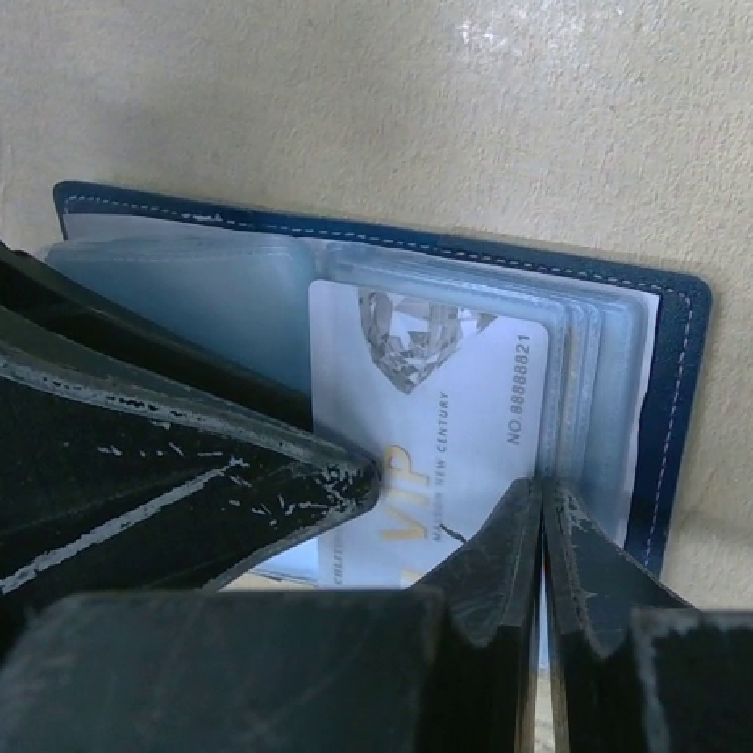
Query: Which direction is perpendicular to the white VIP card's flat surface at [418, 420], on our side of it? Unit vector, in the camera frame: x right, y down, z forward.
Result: [-0.47, 0.36, -0.80]
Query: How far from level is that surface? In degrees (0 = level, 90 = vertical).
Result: 2 degrees
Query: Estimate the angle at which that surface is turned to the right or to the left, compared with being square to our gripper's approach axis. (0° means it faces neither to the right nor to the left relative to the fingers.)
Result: left by 17 degrees
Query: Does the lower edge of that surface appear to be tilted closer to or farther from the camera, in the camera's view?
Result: farther
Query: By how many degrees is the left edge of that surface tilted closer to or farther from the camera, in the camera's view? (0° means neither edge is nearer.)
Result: farther by 28 degrees
